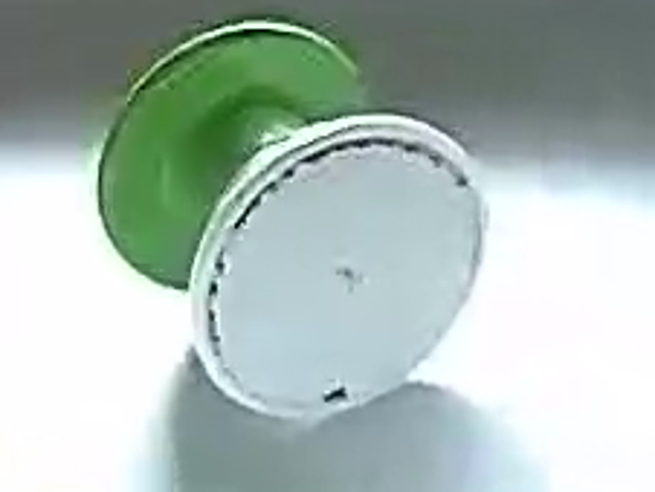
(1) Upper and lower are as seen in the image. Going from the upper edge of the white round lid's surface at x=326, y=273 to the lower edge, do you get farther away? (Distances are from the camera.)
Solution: Yes.
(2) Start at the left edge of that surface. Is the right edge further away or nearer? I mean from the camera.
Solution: Further away.
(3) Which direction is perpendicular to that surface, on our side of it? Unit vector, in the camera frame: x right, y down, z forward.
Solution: (0.36, 0.48, -0.80)
